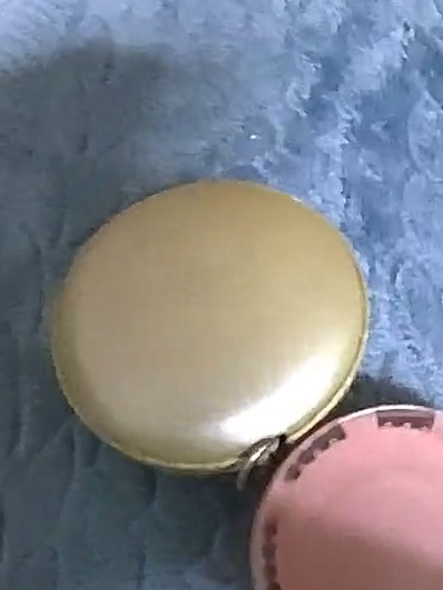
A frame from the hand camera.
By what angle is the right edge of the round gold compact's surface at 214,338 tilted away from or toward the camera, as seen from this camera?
toward the camera by 5 degrees
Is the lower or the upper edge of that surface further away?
the upper edge
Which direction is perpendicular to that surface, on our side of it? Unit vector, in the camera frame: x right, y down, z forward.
[-0.08, -0.39, -0.92]
